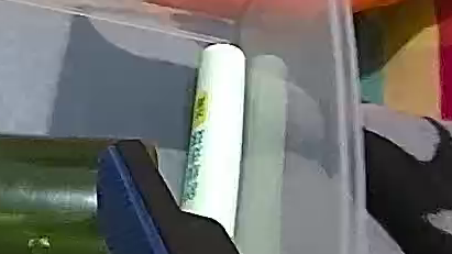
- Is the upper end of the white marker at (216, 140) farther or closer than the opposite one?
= Farther
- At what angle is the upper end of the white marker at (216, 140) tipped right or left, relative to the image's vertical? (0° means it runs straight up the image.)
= 5 degrees right
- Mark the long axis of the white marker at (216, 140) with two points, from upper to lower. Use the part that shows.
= (222, 43) and (206, 236)
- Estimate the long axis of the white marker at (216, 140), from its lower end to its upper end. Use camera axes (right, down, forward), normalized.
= [0.05, -0.85, 0.53]
